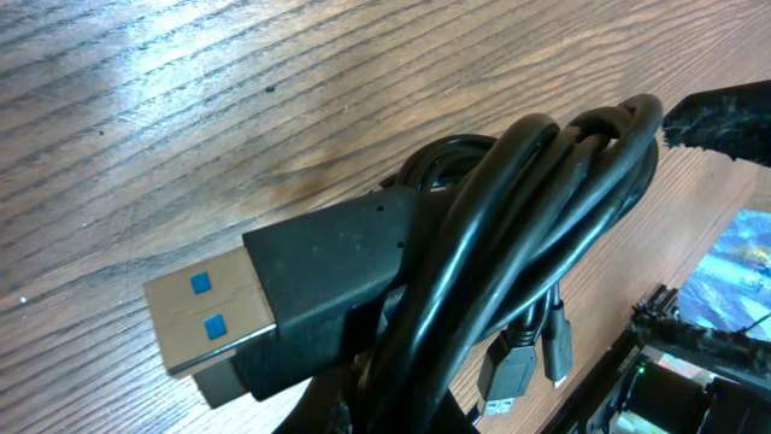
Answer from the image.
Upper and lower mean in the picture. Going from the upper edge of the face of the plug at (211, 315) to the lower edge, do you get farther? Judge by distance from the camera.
Nope.
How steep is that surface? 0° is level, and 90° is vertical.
54 degrees.
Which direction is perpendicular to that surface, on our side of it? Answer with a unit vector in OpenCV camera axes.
[0.11, -0.52, -0.85]
